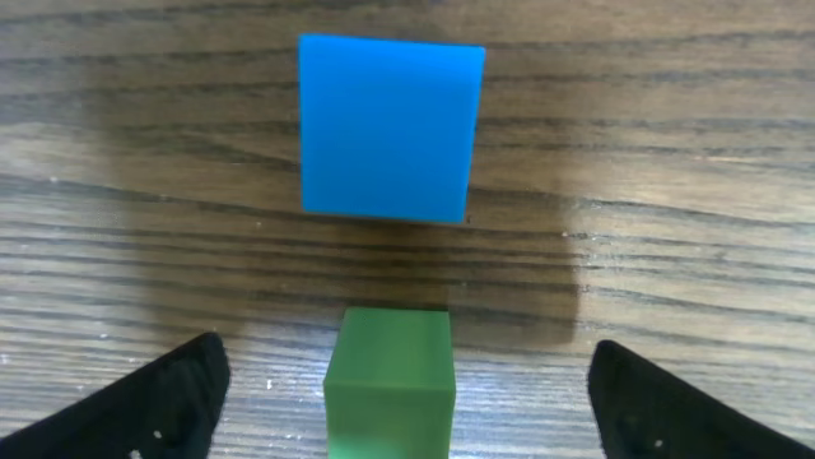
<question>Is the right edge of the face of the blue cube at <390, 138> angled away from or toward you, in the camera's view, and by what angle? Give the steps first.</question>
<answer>Normal (right, down, forward): x=-0.05, y=0.31, z=-0.95
Result: 5 degrees toward</answer>
